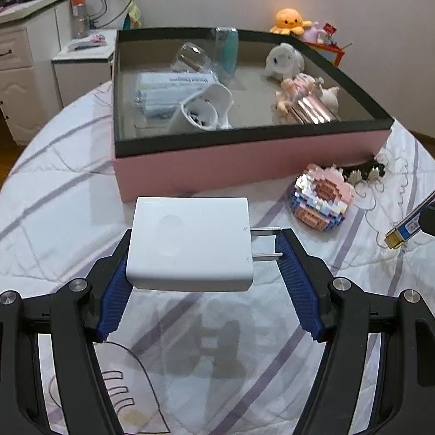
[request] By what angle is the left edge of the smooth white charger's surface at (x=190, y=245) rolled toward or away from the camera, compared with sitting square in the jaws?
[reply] Toward the camera by 1°.
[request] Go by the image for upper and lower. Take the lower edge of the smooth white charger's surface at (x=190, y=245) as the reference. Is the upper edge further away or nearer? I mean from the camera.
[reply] Further away.
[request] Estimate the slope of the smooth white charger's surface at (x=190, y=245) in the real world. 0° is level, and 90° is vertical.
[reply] 7°.
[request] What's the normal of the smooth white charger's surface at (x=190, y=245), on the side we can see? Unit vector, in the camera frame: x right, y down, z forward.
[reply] (0.07, -0.45, -0.89)
